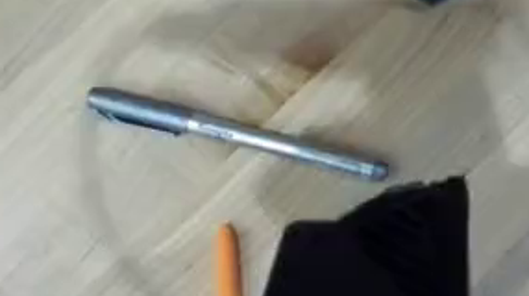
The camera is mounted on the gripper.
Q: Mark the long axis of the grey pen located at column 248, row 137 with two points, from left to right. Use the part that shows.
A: column 87, row 96 and column 388, row 172
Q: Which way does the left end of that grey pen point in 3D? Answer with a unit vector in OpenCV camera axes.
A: [-0.97, -0.26, 0.06]
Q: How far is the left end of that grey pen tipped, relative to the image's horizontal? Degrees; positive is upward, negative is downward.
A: 14
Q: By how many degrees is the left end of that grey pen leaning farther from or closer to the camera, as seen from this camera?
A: Farther by 5°.
